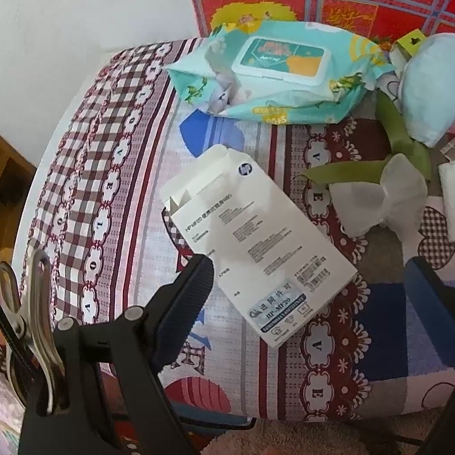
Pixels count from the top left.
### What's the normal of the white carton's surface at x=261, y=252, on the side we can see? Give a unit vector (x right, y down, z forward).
[-0.17, -0.41, -0.89]

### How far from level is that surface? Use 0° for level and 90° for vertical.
8°.

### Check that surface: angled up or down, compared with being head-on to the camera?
Up.

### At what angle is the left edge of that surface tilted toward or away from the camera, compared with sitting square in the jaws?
Toward the camera by 4°.

